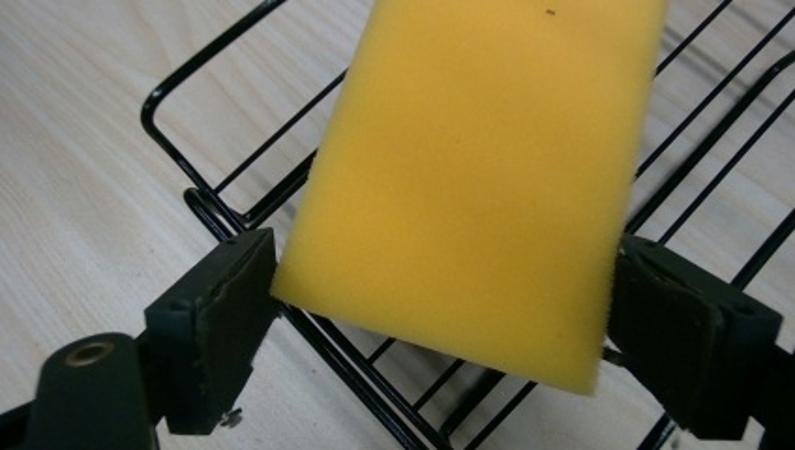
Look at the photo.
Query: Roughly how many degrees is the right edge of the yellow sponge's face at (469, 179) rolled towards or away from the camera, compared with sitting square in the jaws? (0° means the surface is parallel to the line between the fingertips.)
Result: towards by 1°
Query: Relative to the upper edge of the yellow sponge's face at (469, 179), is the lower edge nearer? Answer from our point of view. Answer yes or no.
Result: yes
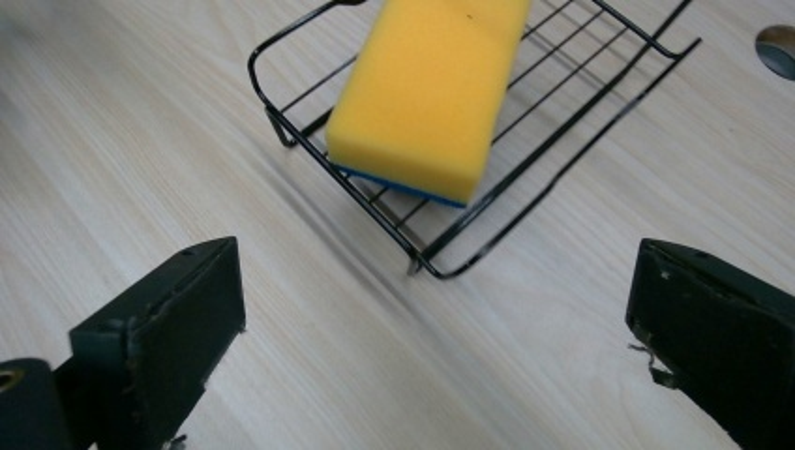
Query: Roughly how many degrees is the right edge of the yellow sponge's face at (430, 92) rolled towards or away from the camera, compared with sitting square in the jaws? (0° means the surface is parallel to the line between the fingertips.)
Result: away by 1°
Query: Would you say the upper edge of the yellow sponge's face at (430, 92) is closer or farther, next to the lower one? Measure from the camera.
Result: farther
